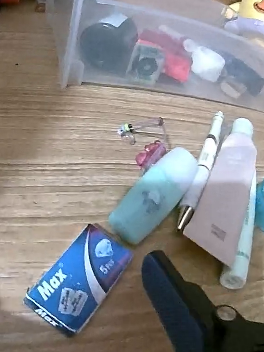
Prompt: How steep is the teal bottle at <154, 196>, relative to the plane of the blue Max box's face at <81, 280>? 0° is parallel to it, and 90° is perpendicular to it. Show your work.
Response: Ends: upper <190, 152>; lower <117, 237>
Axis, lower to upper (right, down, forward): [0.56, -0.55, 0.63]
Other normal: [0.36, -0.60, -0.72]
Result: 4 deg.

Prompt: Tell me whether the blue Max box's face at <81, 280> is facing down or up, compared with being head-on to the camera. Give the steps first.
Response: Normal (right, down, forward): [0.36, -0.60, -0.72]
Result: Up.

